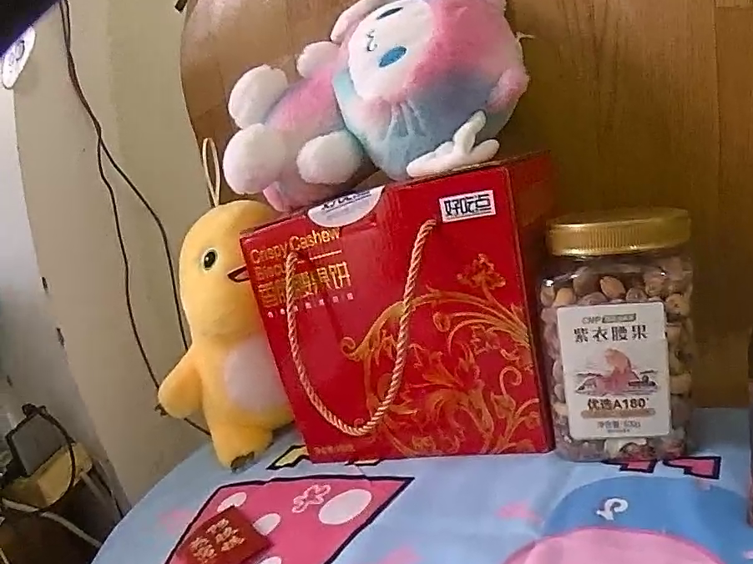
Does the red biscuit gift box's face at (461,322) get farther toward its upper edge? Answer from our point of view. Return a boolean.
false
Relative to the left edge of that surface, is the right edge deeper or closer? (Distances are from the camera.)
closer
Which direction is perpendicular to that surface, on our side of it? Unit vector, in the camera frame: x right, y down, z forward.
[-0.47, 0.29, -0.83]
